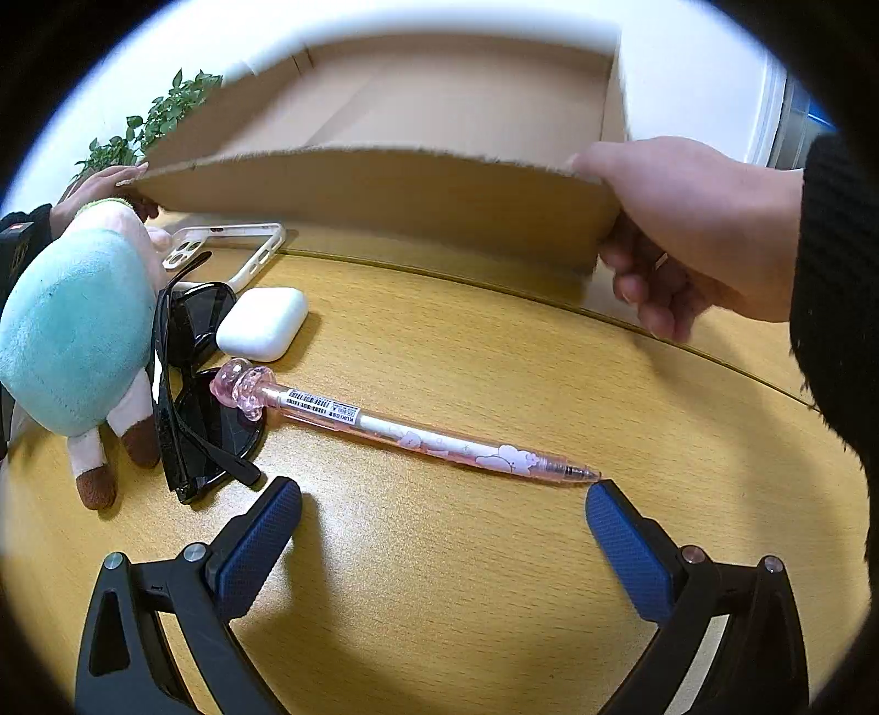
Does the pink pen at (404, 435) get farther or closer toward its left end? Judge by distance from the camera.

farther

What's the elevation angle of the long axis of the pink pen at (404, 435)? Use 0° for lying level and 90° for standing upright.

4°

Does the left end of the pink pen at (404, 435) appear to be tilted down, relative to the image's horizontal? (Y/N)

N

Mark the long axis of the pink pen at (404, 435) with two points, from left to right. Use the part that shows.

(213, 377) and (600, 478)

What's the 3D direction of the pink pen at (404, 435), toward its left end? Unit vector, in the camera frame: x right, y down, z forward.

(-0.97, -0.22, 0.12)

